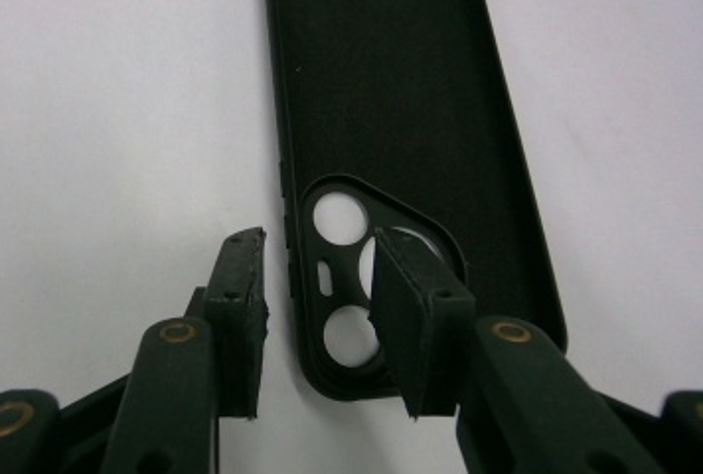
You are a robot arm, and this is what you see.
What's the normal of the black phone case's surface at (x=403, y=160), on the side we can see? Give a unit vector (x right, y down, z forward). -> [0.28, -0.23, -0.93]
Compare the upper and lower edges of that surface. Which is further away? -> Upper
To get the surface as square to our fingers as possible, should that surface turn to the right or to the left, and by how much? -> Turn it left by 8 degrees
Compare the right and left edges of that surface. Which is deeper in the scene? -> Right
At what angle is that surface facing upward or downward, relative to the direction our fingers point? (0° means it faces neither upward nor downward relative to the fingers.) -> Up by 31 degrees
